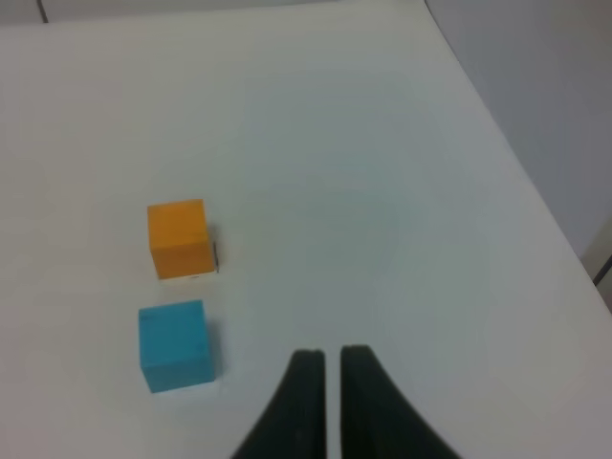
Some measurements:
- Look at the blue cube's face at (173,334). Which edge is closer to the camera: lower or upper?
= Lower.
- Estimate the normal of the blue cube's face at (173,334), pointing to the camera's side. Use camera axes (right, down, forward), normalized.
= (0.07, -0.63, -0.77)
